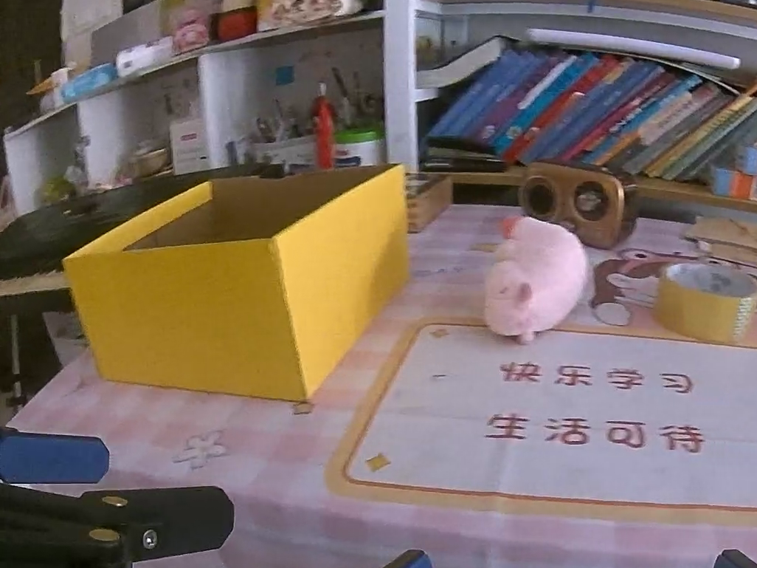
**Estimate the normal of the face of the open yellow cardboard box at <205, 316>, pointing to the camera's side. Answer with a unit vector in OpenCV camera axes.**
x=-0.37, y=0.40, z=-0.84

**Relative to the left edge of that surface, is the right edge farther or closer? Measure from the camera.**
Closer.

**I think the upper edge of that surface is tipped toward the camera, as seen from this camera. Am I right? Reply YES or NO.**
YES

